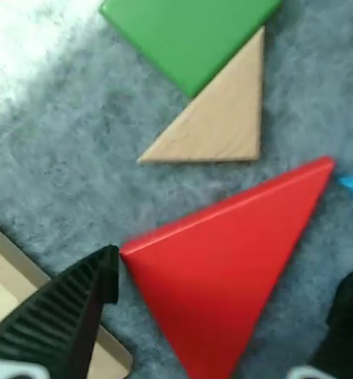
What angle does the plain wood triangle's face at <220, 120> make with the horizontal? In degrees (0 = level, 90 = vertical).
2°
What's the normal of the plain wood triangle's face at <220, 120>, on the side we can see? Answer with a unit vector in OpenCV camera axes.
(-0.04, 0.24, -0.97)
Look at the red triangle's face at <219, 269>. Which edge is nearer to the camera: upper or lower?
The upper edge
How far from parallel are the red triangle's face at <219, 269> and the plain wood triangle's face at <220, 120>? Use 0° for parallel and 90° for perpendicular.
4°
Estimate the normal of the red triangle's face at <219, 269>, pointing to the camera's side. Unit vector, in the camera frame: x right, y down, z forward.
(-0.05, 0.31, -0.95)
